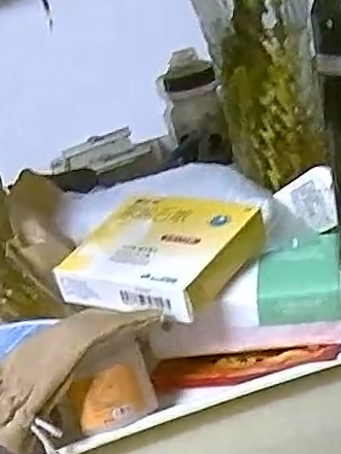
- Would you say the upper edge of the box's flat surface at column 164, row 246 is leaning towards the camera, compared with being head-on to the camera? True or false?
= false
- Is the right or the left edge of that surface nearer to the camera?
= right
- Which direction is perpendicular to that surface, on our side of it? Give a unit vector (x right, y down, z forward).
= [-0.24, -0.83, -0.51]
